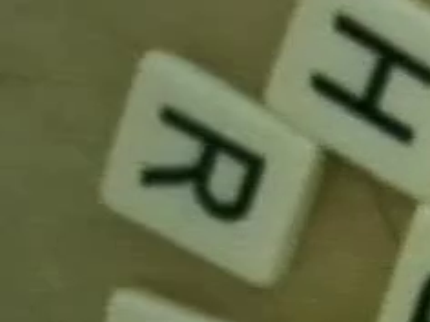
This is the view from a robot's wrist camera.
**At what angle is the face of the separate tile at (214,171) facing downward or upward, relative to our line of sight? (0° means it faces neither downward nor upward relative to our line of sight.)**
6 degrees down.

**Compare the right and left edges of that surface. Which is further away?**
Left.

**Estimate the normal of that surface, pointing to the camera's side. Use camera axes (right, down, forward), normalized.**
[-0.52, 0.08, -0.85]

